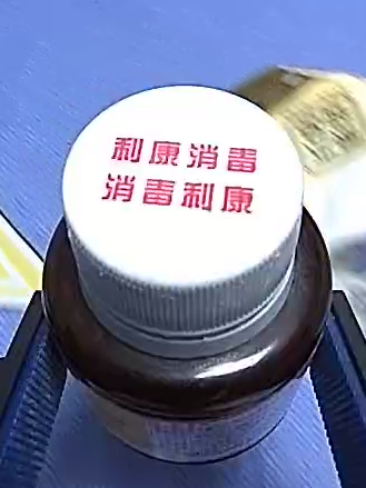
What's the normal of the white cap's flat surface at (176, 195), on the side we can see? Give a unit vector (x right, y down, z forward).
(-0.03, -0.46, -0.89)

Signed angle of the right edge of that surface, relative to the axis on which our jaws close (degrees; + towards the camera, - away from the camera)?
2

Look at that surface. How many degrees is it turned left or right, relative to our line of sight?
2° left.

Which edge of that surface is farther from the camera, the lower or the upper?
The upper edge.

